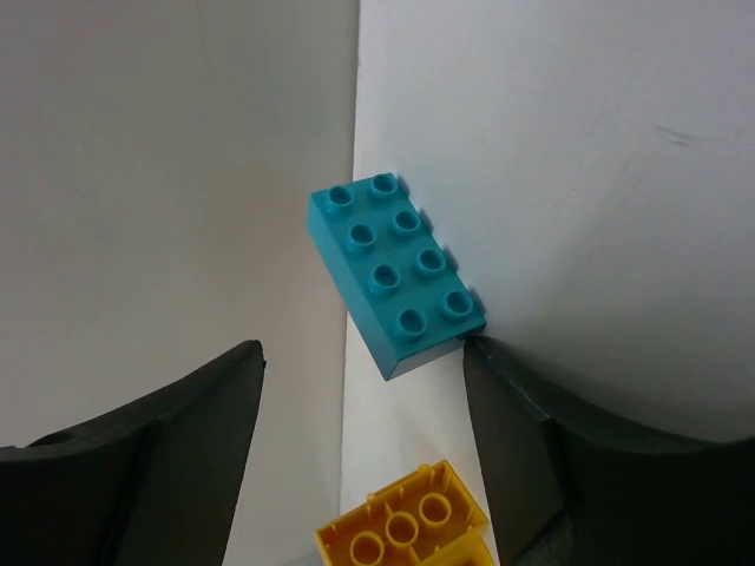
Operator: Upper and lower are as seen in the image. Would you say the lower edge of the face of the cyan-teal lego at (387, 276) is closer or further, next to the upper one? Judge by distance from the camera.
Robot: closer
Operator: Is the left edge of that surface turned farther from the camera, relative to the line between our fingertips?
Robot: no
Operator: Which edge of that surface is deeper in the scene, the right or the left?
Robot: right
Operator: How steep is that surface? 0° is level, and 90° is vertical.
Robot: 89 degrees
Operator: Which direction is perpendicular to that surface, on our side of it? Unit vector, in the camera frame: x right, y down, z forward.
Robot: [0.16, -0.48, -0.86]
